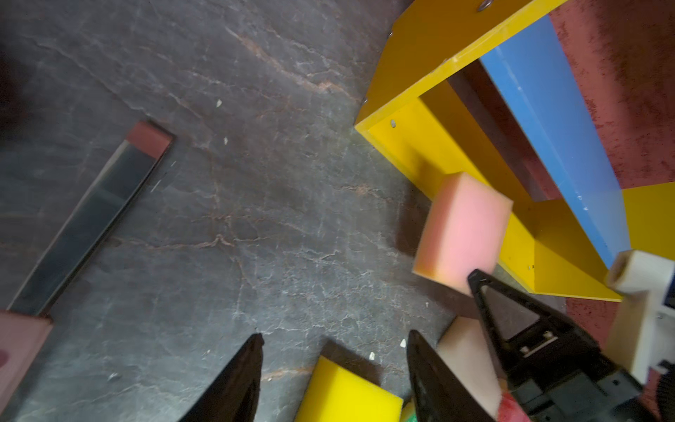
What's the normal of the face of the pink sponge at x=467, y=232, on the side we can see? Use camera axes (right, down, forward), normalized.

x=0.29, y=-0.02, z=-0.96

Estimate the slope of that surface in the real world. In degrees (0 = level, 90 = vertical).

20 degrees

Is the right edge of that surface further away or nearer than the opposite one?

further away

